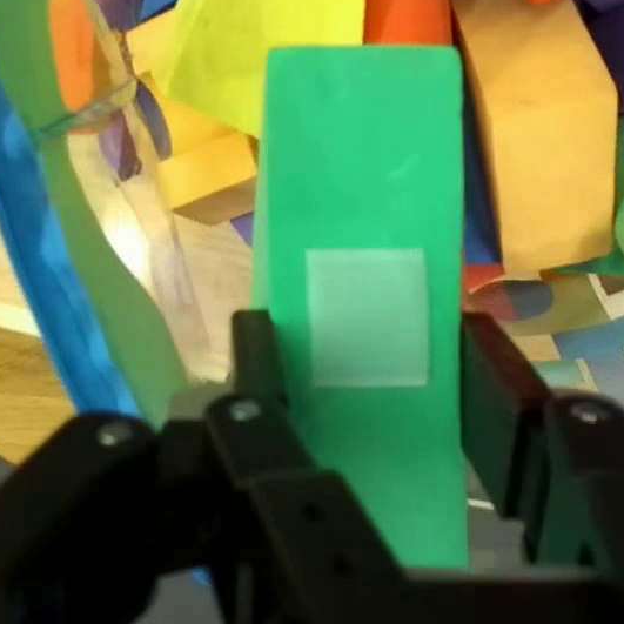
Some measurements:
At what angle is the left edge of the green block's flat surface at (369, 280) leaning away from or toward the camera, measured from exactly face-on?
Toward the camera by 7°.
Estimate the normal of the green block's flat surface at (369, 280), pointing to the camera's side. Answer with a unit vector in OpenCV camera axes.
x=0.05, y=0.01, z=-1.00
